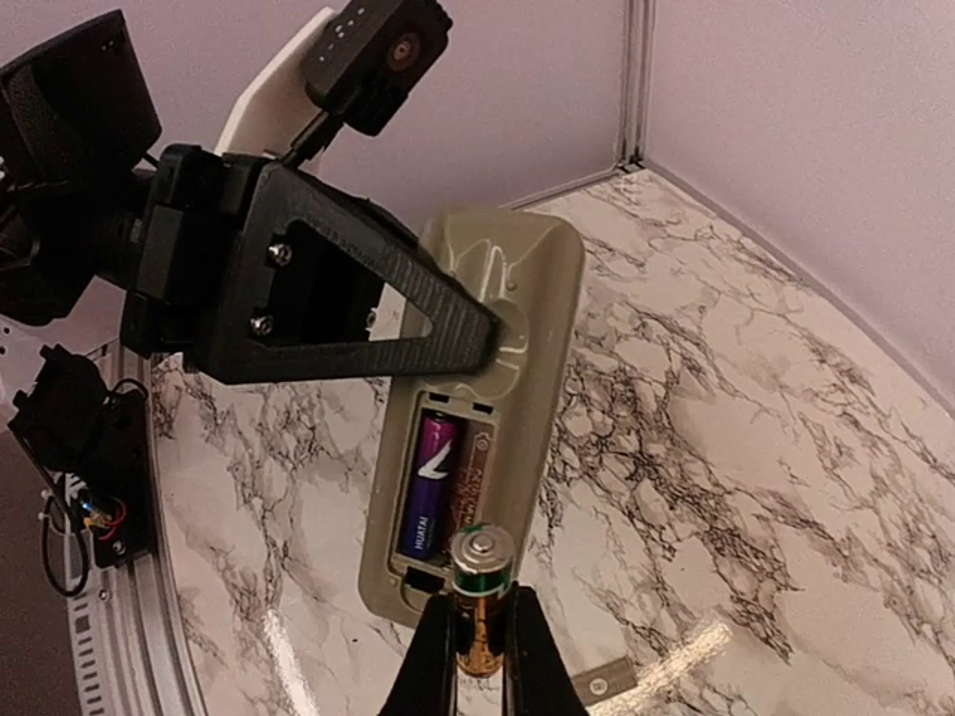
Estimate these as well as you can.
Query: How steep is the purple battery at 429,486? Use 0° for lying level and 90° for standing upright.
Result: 39 degrees.
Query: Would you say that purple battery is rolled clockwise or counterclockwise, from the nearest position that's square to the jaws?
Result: CW.
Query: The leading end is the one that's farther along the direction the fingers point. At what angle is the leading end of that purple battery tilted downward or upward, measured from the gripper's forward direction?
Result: 65 degrees up.
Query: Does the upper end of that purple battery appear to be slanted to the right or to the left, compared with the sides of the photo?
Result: Right.
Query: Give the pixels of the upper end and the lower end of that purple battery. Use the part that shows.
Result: 443,414 and 415,558
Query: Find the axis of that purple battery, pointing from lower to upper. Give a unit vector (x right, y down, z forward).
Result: (0.20, -0.98, -0.02)
